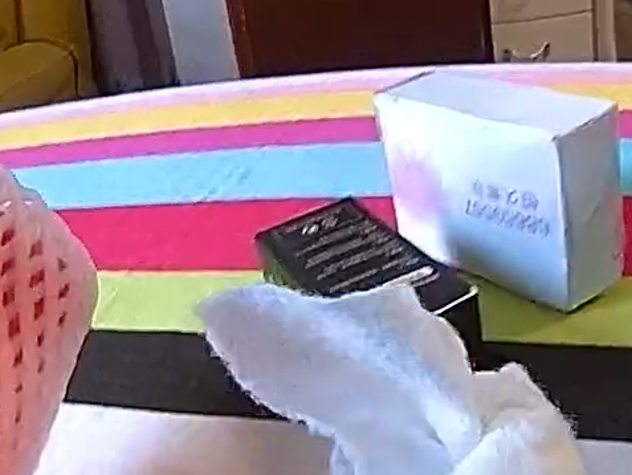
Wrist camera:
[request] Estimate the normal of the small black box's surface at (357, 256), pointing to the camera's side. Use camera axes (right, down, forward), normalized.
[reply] [-0.21, -0.87, -0.45]
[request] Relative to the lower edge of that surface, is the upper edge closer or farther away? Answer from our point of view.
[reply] farther away
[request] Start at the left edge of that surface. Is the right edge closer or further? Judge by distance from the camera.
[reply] closer
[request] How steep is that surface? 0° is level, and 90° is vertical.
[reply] 0°
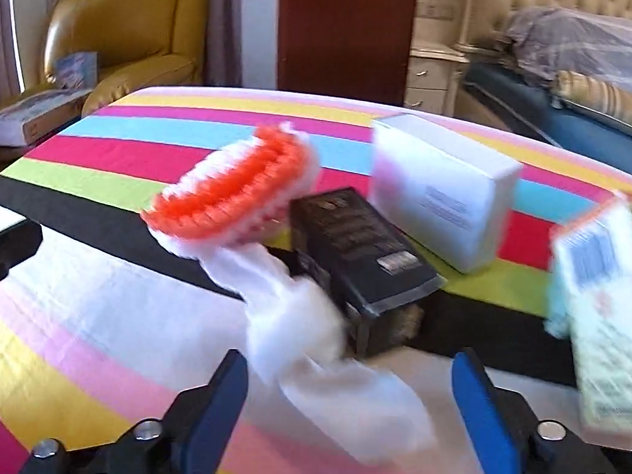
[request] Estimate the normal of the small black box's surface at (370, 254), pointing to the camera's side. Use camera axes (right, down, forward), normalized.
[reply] [-0.02, -0.78, -0.63]
